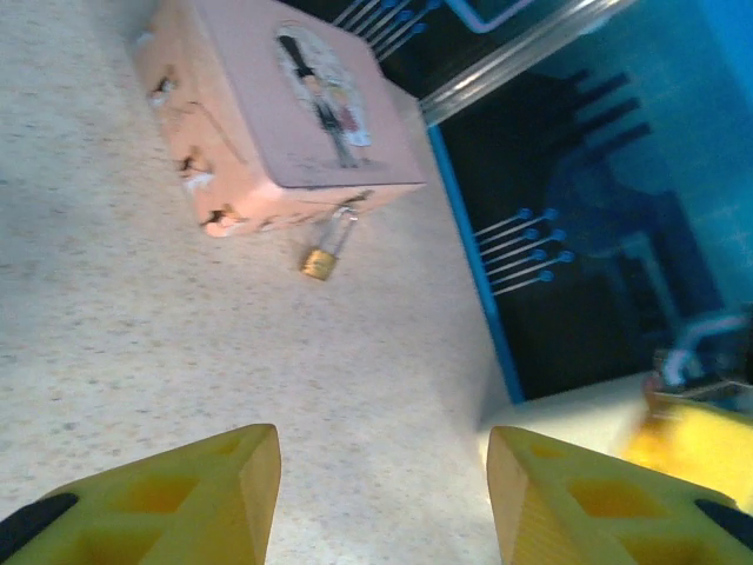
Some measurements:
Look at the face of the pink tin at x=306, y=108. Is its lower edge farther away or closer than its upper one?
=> Closer
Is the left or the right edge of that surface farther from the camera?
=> The right edge
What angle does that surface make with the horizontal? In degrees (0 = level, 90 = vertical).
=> 0°
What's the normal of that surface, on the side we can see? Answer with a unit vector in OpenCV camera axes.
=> [0.76, -0.33, -0.56]
